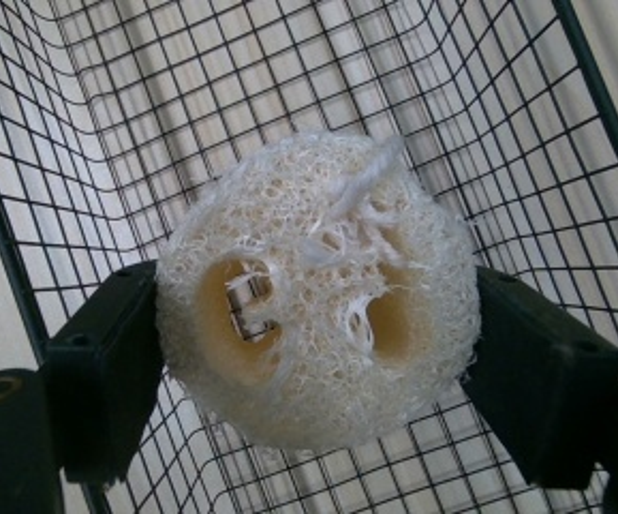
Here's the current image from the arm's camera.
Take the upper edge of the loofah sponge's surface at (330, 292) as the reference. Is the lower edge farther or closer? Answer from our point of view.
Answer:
farther
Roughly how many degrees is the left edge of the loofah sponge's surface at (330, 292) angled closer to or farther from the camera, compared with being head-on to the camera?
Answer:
5 degrees closer
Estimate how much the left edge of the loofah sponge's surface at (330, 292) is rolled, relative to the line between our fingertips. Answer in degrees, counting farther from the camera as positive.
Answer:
4
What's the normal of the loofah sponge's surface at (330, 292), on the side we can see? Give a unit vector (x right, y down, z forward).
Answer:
x=0.04, y=0.12, z=-0.99
